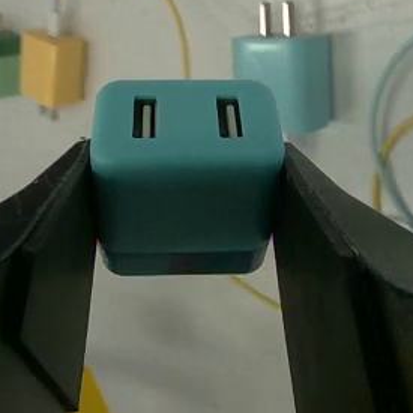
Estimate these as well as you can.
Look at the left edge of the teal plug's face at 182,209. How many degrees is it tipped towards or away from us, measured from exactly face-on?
5 degrees towards.
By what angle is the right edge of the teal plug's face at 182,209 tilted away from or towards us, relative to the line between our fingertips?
4 degrees away.
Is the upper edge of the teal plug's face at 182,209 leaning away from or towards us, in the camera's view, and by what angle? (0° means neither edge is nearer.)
49 degrees towards.
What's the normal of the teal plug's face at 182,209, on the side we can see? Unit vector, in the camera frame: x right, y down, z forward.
x=0.08, y=0.75, z=-0.66
